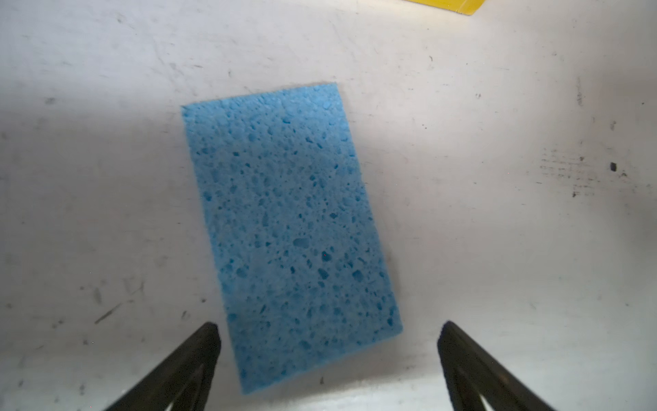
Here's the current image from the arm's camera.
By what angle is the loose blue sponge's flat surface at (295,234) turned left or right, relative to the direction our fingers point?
Right by 12 degrees.

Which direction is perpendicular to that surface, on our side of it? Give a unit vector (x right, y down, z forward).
x=0.19, y=-0.11, z=-0.98

